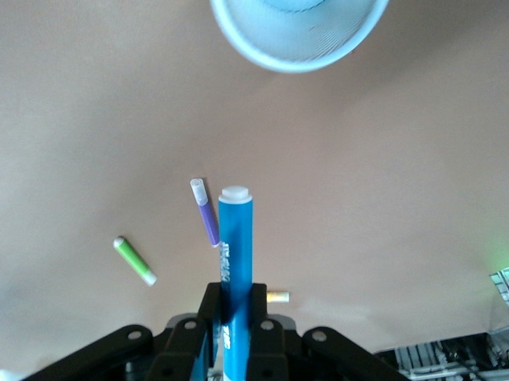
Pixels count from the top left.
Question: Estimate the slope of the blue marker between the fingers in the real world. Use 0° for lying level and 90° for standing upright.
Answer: 32°

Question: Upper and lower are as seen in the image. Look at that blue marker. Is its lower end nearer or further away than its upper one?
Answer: further away

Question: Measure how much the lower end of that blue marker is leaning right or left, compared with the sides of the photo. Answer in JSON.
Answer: {"direction": "none", "degrees": 0}

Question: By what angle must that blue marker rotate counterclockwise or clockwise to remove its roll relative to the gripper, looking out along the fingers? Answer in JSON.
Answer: {"turn": "counterclockwise", "degrees": 2}

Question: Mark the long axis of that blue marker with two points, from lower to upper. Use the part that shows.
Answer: [235, 380] and [235, 186]

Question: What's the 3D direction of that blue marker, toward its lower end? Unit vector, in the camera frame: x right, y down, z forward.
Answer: (-0.02, 0.97, 0.24)

